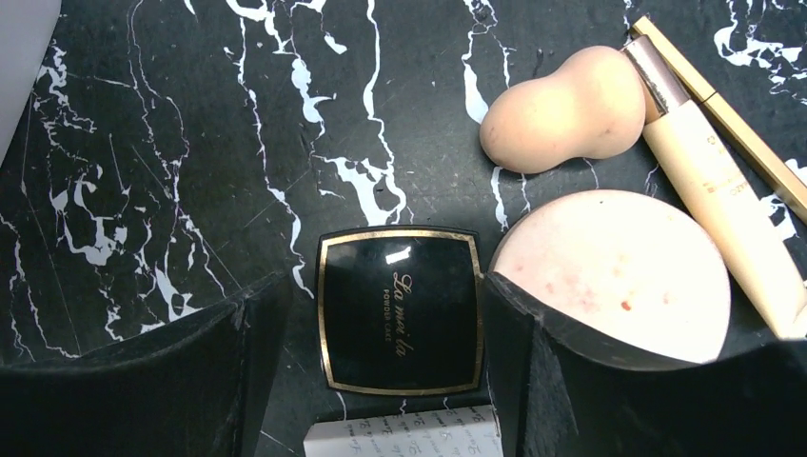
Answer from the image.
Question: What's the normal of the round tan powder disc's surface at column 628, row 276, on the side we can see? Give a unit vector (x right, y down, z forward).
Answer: (-0.12, 0.07, -0.99)

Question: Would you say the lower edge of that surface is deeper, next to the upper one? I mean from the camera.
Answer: yes

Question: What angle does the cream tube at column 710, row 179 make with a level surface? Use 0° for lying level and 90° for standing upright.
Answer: 2 deg

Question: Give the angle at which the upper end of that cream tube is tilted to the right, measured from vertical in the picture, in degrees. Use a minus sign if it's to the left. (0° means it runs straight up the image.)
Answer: -30

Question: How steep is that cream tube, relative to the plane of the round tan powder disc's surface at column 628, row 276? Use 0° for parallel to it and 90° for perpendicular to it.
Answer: 0 deg

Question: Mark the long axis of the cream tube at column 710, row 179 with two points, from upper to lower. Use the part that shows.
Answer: column 631, row 42 and column 801, row 338

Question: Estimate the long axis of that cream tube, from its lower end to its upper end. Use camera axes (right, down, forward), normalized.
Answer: (-0.50, -0.86, 0.00)

